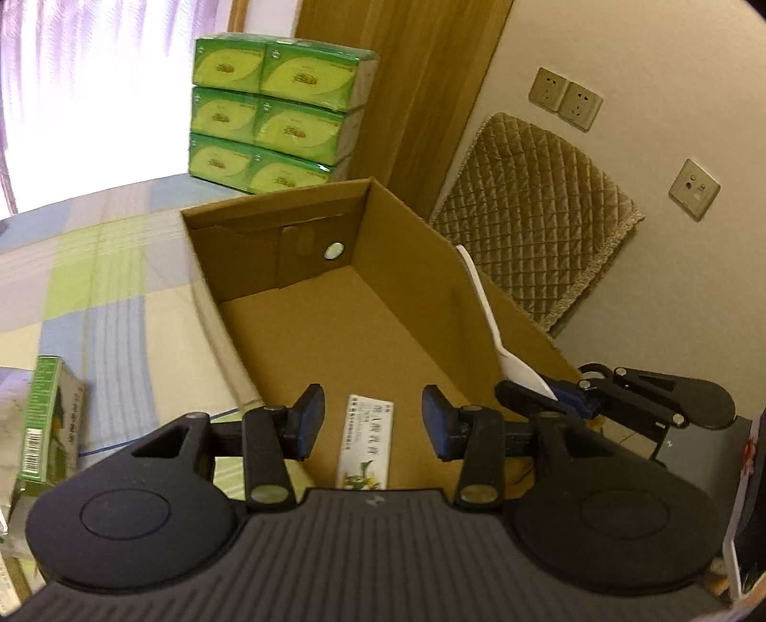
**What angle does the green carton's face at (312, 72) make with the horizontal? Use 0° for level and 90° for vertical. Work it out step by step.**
Normal (right, down, forward): [-0.21, 0.62, -0.76]
Up: [0.26, -0.66, -0.70]
Result: 86 degrees

